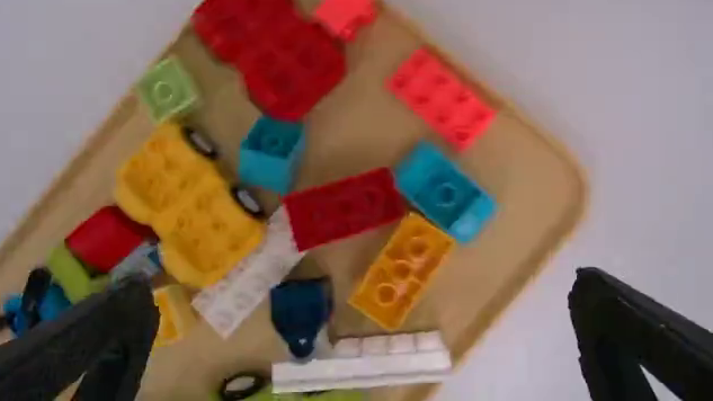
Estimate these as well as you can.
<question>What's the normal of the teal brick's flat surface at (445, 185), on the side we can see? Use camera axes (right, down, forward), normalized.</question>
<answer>(-0.13, 0.05, -0.99)</answer>
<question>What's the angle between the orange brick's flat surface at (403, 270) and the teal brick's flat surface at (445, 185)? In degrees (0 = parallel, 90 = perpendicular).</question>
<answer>3°.</answer>
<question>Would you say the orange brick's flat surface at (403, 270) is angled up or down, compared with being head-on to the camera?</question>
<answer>Down.</answer>
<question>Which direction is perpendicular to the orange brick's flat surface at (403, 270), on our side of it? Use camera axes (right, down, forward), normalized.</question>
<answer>(-0.10, 0.09, -0.99)</answer>
